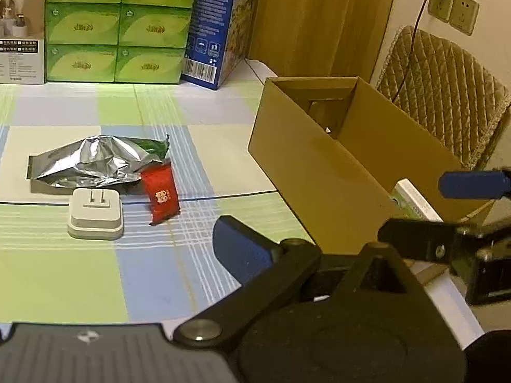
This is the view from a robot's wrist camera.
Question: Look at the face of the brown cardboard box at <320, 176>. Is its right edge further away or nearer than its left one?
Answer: nearer

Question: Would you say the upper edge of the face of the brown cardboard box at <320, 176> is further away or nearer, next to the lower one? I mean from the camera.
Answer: nearer

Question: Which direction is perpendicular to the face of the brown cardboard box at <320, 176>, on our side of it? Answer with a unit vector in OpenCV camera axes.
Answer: x=-0.84, y=0.15, z=-0.52

